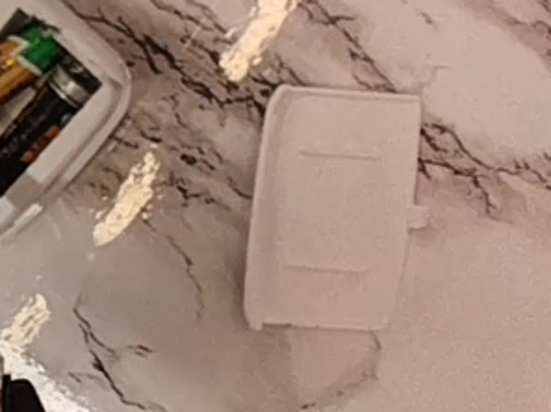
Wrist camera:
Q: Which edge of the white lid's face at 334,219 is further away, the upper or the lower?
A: lower
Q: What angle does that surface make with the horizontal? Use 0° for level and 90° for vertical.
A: 5°
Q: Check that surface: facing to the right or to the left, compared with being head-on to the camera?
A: right
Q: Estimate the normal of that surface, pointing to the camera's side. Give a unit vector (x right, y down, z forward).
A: (0.22, 0.16, -0.96)
